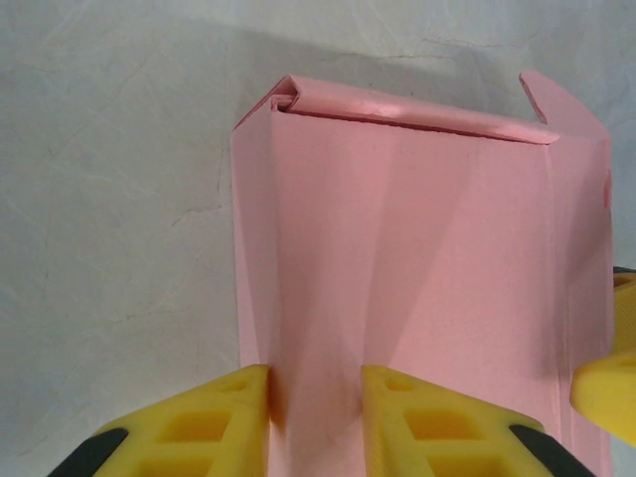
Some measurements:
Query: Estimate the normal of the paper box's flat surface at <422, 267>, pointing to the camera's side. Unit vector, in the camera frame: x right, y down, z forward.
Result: x=0.51, y=-0.02, z=-0.86
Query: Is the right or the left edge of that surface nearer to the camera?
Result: Left.
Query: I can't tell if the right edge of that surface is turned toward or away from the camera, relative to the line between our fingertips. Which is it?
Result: Away.
